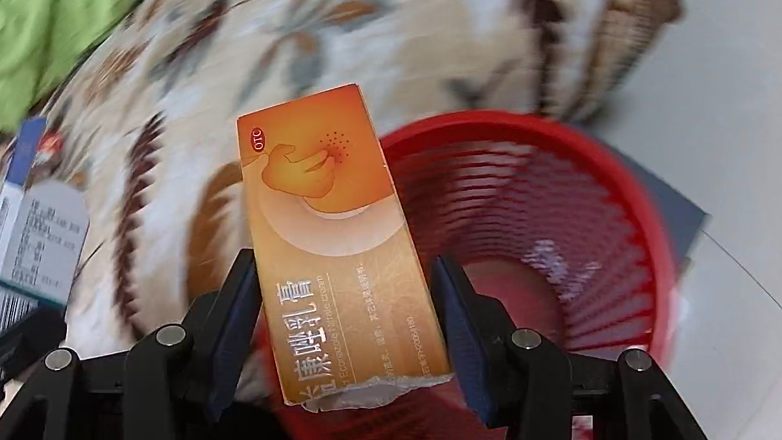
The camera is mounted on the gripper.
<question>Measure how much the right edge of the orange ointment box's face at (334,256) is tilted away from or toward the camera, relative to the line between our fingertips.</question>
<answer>toward the camera by 7°</answer>
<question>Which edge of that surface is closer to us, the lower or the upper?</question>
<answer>the lower edge</answer>
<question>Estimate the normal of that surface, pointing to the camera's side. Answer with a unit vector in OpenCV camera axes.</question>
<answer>(-0.01, -0.39, -0.92)</answer>
